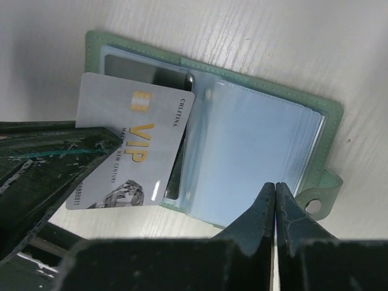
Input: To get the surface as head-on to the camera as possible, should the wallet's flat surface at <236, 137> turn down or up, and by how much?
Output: Turn it up by 15 deg.
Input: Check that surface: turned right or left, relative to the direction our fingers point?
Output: Left.
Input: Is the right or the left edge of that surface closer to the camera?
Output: Right.
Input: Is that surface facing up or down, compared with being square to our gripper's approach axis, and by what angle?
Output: Up by 33 deg.
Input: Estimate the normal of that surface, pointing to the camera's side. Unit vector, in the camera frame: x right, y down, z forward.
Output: x=-0.39, y=0.28, z=-0.88
